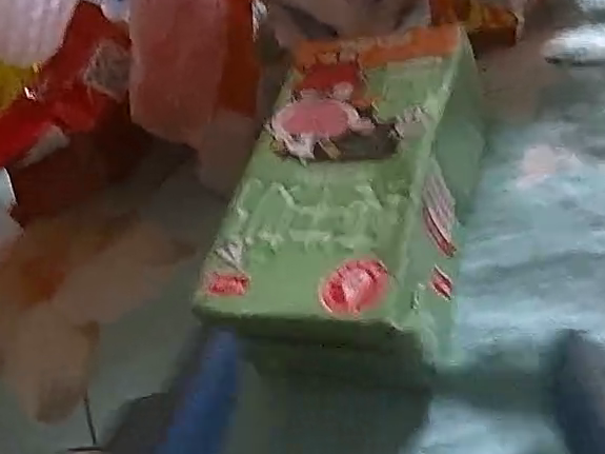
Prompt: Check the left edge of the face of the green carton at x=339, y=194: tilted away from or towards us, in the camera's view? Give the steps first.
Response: Normal (right, down, forward): x=-0.41, y=-0.53, z=-0.74
Result: Away from us

